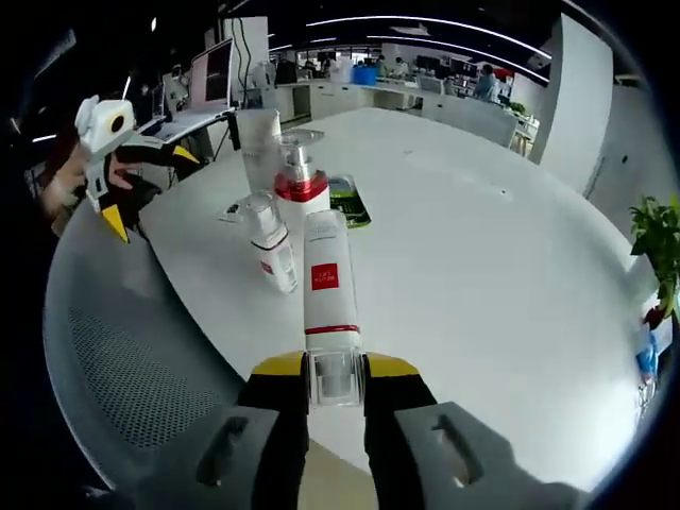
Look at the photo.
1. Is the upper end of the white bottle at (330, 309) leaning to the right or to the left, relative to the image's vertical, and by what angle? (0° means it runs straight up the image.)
4 deg to the left
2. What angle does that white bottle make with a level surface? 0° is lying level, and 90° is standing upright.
11 deg
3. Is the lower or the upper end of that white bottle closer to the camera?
the lower end
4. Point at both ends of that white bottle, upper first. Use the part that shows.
(324, 211) and (337, 407)
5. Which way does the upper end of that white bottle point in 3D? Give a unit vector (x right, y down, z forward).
[-0.08, -0.86, 0.51]
